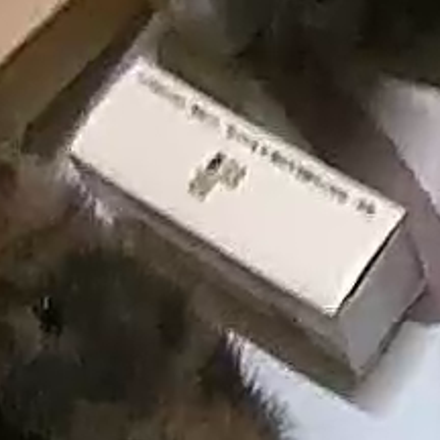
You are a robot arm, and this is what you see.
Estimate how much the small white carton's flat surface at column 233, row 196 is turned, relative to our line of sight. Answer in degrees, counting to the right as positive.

-20

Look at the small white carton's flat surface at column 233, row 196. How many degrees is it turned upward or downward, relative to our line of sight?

32° up

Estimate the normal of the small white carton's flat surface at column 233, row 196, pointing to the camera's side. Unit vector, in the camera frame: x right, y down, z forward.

[-0.30, -0.50, -0.82]

